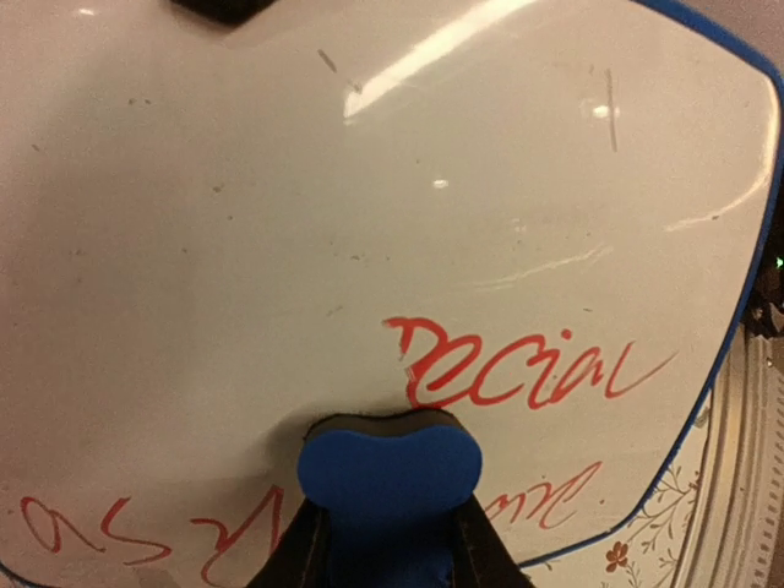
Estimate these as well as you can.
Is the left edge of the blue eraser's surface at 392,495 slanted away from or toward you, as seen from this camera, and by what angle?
6° toward me
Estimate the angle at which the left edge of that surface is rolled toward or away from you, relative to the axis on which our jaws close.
5° toward me
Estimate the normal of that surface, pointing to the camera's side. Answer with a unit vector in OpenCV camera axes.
x=0.09, y=0.00, z=-1.00
